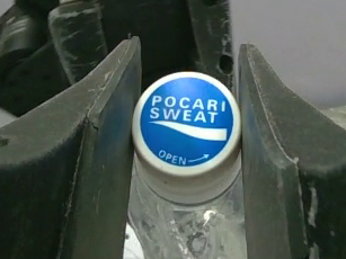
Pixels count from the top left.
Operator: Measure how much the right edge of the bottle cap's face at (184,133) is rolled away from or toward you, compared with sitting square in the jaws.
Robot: 2° toward me
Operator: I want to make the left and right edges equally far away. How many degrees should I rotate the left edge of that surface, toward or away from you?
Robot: Turn it 5° toward me
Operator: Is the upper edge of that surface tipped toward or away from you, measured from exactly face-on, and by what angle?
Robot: 17° away from me
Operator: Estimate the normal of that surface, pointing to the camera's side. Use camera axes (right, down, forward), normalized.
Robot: [-0.10, -0.29, -0.95]
